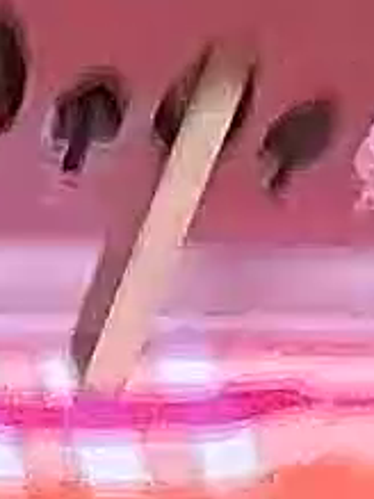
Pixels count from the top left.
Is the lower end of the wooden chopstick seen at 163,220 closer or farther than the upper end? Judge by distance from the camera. Farther
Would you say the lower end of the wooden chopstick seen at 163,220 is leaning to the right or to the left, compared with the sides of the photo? Left
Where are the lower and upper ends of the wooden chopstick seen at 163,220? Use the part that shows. 86,391 and 242,51
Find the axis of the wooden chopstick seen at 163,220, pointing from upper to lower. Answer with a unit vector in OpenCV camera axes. [-0.39, 0.85, 0.35]
